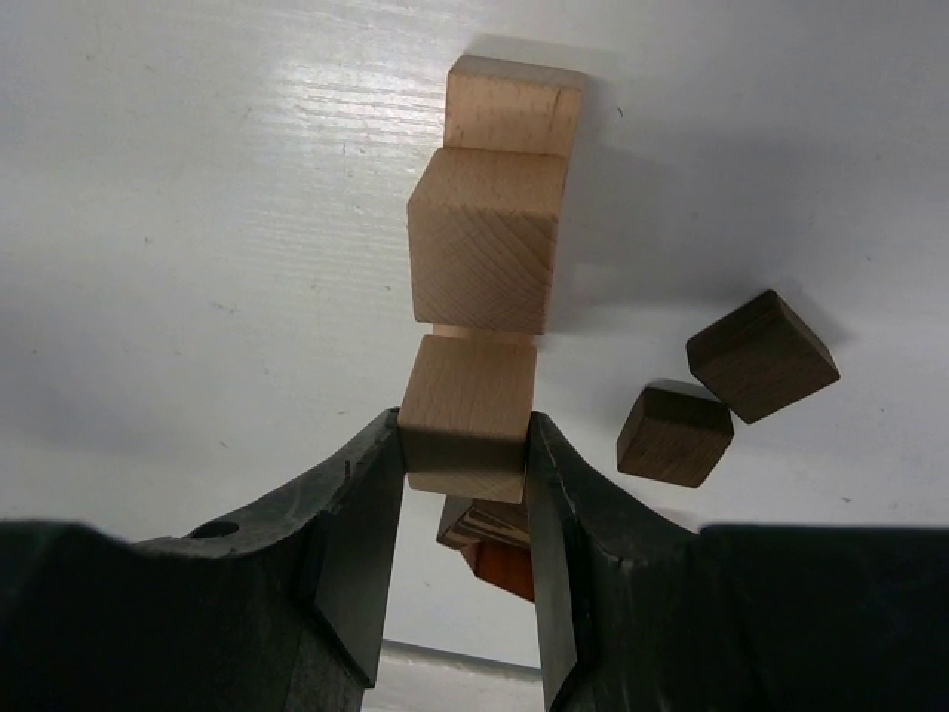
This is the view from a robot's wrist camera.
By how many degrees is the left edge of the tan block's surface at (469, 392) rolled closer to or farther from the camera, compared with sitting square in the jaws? closer to the camera by 1 degree
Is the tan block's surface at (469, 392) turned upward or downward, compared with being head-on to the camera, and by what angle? upward by 40 degrees
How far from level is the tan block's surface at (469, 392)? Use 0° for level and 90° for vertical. 84 degrees
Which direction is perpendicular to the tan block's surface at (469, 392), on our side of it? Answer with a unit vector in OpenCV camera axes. x=-0.01, y=-0.69, z=-0.73
